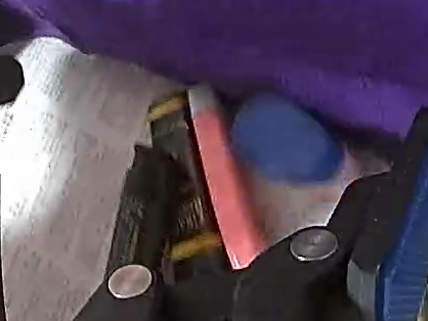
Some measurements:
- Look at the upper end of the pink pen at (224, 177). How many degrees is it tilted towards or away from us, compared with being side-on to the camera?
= 27 degrees away.
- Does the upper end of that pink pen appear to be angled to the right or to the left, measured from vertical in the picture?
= Left.
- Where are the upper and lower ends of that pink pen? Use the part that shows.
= (198, 89) and (255, 263)
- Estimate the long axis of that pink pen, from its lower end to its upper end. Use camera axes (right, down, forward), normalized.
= x=-0.25, y=-0.85, z=0.47
